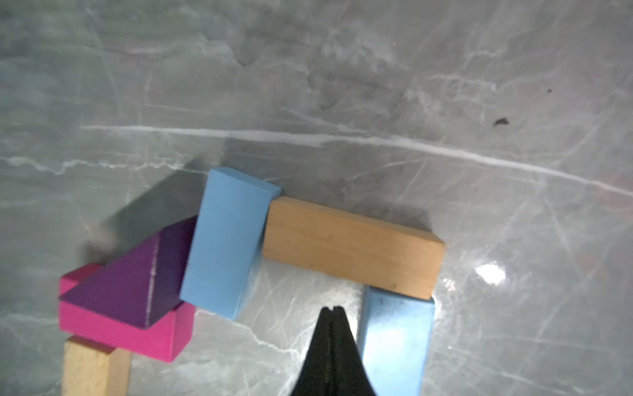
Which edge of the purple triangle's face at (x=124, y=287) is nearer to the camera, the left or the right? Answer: The right edge
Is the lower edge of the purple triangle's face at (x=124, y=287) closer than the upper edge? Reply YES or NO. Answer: NO
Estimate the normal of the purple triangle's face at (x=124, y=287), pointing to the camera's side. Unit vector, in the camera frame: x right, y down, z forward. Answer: x=-0.08, y=0.11, z=-0.99
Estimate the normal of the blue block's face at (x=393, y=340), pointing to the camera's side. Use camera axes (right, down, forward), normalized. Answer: x=-0.13, y=0.10, z=-0.99
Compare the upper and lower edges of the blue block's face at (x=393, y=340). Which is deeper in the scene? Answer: The lower edge
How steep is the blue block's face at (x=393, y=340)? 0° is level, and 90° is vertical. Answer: 3°
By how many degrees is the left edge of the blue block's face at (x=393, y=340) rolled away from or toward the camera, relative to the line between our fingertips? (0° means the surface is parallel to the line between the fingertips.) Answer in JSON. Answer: {"direction": "away", "degrees": 6}
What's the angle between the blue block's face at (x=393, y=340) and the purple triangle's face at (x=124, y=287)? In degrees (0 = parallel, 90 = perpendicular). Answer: 3°
